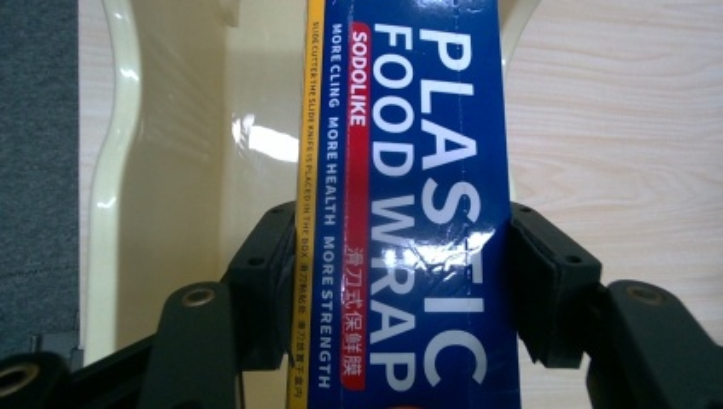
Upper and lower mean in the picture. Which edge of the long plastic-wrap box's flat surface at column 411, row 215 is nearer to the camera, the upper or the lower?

the lower edge

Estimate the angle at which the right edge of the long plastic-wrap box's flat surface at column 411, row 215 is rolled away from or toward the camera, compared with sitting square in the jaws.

7 deg away from the camera

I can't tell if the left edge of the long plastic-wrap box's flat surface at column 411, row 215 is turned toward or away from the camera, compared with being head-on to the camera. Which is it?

toward the camera

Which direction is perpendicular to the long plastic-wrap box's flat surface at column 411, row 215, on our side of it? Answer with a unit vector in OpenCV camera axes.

x=0.11, y=-0.20, z=-0.97

